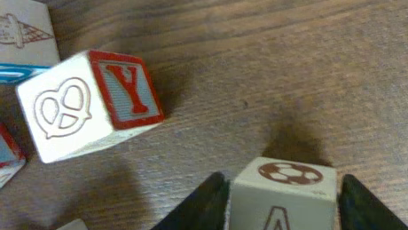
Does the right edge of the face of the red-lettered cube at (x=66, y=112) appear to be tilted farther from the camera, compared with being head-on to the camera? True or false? False
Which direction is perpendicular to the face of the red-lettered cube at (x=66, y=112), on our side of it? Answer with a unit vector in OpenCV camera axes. [-0.41, 0.11, -0.91]
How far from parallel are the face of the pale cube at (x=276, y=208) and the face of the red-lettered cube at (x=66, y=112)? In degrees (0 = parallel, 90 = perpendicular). 4°
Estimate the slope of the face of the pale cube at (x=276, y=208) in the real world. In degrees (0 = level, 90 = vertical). 4°
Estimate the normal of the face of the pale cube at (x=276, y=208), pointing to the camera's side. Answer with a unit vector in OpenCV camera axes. [-0.36, 0.06, -0.93]
